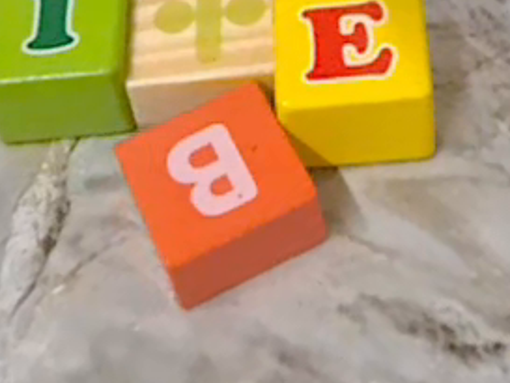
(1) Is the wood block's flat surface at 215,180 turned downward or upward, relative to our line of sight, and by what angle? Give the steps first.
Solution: Normal (right, down, forward): x=-0.14, y=-0.53, z=-0.83
Result: 33° upward.
